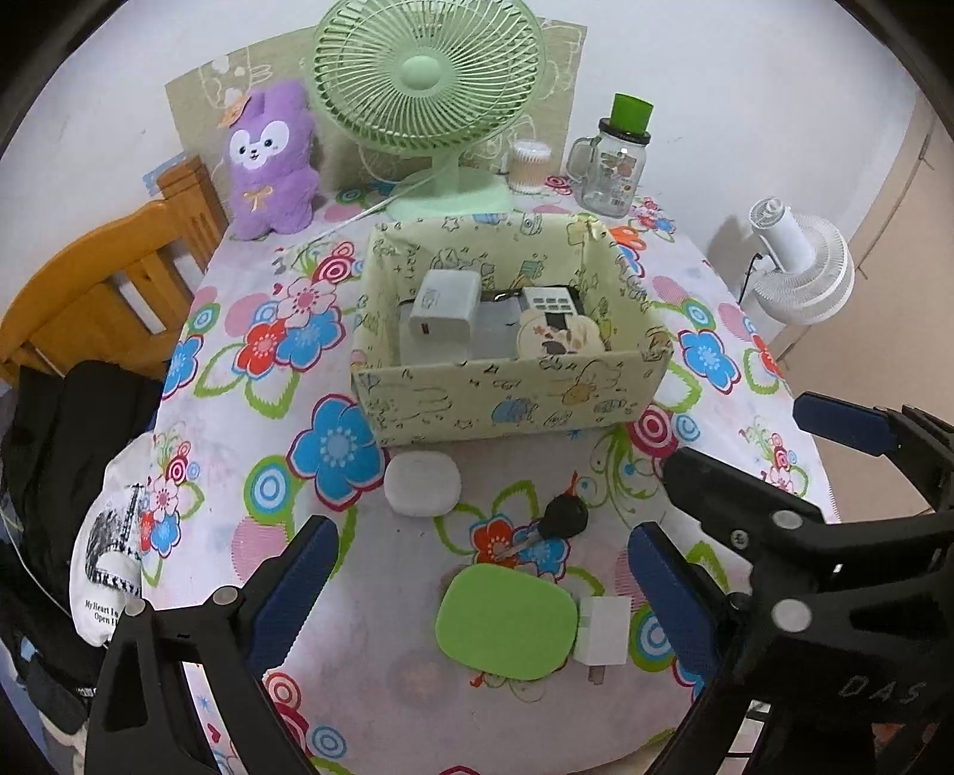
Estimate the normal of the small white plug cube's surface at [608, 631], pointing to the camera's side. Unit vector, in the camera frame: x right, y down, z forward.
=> [-0.01, -0.58, -0.81]
